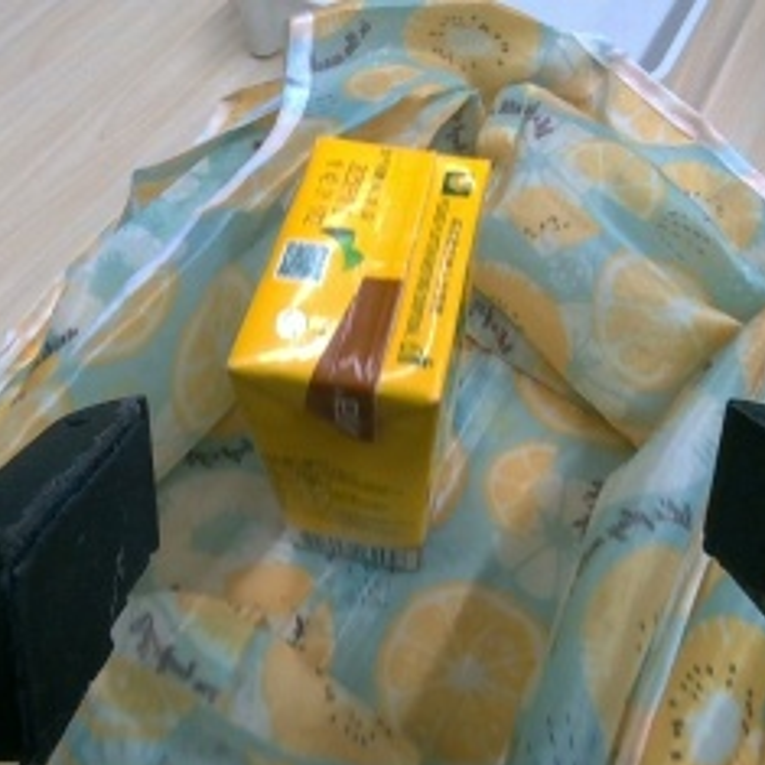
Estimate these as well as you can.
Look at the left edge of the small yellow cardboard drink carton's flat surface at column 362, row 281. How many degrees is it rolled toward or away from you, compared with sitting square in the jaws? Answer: 0 degrees.
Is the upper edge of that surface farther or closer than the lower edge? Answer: Farther.
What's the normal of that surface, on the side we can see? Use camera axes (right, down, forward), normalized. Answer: [0.01, -0.50, -0.87]
